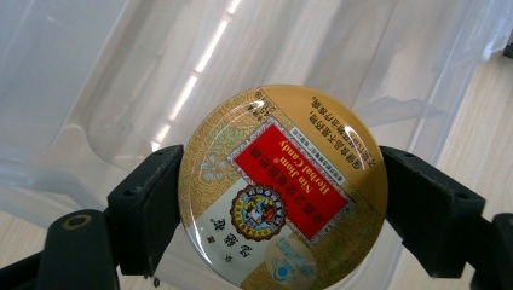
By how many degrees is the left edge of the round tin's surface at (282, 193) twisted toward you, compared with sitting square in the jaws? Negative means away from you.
1
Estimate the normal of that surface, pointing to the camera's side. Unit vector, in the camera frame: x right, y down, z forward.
[0.02, -0.03, -1.00]
